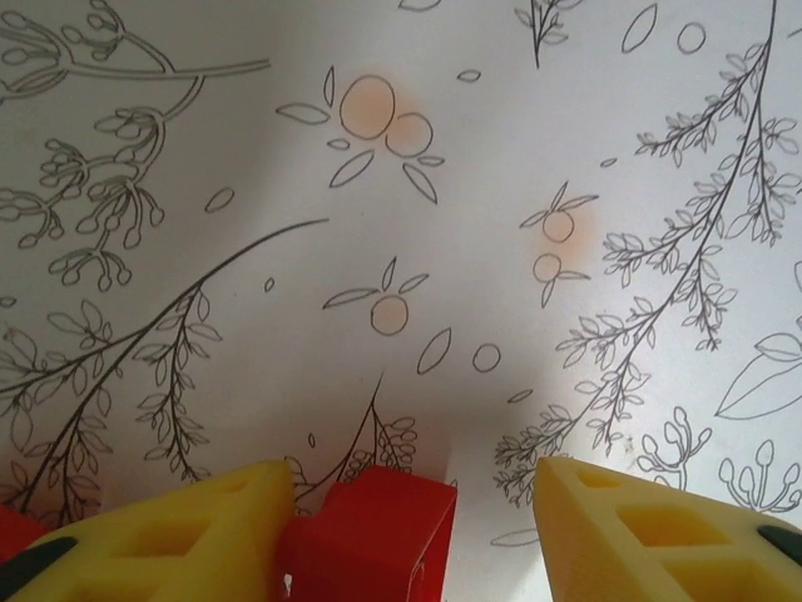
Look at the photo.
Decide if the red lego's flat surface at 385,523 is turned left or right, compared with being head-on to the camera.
Right
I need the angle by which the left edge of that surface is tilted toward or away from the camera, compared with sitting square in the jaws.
9 degrees toward
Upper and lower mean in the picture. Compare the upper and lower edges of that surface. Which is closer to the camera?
Lower
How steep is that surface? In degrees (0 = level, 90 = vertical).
90 degrees
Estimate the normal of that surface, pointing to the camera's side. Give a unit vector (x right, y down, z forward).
[0.14, -0.99, -0.09]
